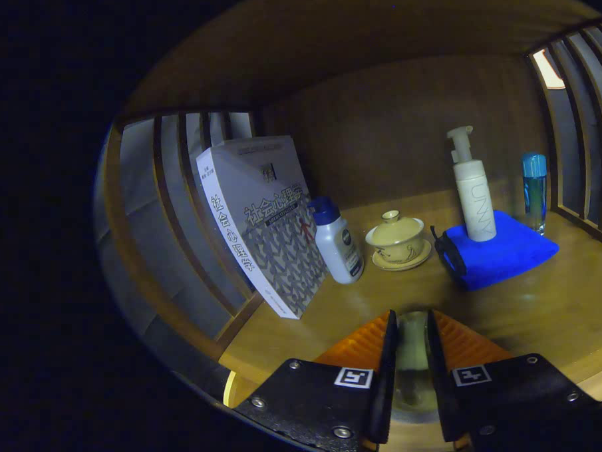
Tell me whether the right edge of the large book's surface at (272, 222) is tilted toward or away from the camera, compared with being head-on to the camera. Away from the camera.
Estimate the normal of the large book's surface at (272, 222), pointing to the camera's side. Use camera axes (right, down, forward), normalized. (0.77, -0.17, -0.61)
